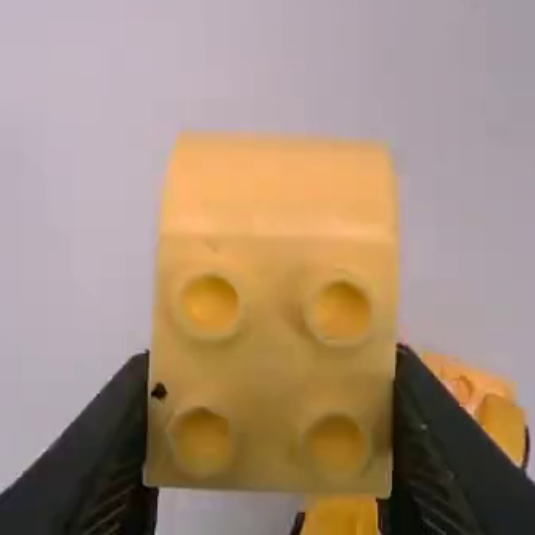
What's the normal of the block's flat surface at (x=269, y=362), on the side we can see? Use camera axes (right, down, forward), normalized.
x=-0.05, y=0.11, z=-0.99
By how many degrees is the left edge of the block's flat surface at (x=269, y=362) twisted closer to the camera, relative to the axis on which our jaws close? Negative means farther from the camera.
-3
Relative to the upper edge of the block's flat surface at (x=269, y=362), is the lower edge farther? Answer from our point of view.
yes
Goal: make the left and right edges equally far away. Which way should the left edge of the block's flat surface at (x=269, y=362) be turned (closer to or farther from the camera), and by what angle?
turn it 3° closer to the camera
